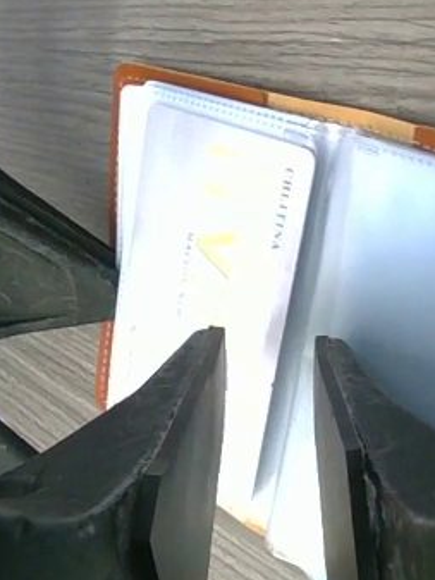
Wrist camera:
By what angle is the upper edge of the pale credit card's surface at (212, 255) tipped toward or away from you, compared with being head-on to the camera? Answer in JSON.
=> {"direction": "toward", "degrees": 6}
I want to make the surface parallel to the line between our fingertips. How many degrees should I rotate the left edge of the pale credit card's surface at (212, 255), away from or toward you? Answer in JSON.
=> {"turn": "toward", "degrees": 41}
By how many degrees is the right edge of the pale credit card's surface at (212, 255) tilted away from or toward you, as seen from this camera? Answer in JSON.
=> {"direction": "toward", "degrees": 46}
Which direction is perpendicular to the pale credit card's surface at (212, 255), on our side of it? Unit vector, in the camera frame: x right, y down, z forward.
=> (-0.71, 0.11, -0.69)
